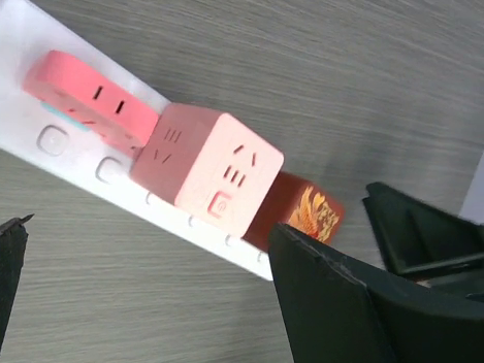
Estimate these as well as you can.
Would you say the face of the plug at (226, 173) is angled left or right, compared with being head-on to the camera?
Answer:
Right.
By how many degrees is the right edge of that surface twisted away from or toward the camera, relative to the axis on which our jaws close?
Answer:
26 degrees away from the camera.
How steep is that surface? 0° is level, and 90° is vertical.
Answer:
2 degrees.
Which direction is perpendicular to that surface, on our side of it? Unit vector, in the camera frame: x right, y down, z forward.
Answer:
(0.61, 0.26, -0.75)
